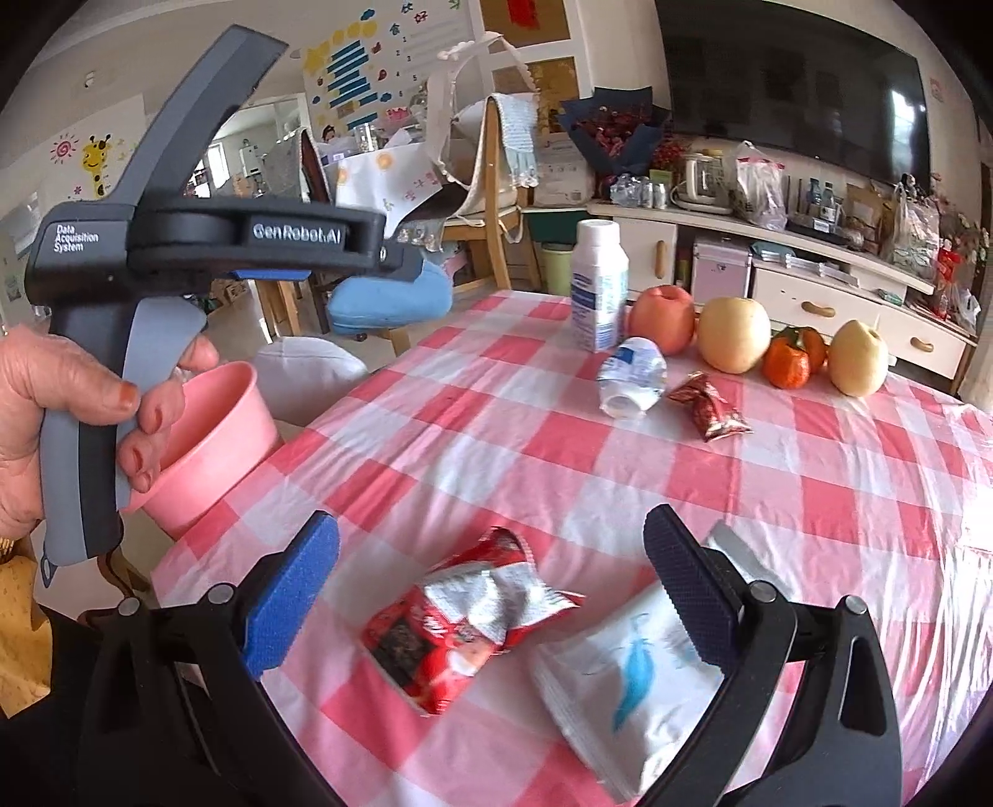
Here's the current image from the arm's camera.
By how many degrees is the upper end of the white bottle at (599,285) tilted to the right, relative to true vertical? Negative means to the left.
-2
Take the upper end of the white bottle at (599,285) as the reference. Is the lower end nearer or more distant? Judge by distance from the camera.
More distant
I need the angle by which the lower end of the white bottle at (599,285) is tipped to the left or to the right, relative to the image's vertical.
2° to the right
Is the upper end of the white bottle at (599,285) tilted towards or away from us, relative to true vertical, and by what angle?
3° away from us
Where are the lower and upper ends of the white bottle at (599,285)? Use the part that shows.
(600,352) and (595,219)
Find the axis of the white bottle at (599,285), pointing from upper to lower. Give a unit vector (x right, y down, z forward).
(0.13, 0.83, 0.54)
